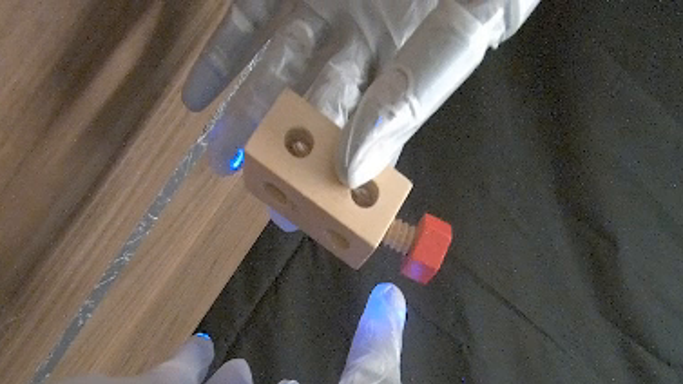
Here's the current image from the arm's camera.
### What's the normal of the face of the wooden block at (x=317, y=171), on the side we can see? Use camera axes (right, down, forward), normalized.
(0.20, -0.45, -0.87)

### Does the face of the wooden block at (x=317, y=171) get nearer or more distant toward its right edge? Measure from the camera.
More distant.

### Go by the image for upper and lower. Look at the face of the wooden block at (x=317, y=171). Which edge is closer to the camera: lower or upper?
The lower edge.

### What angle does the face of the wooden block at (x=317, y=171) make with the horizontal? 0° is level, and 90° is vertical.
86°.

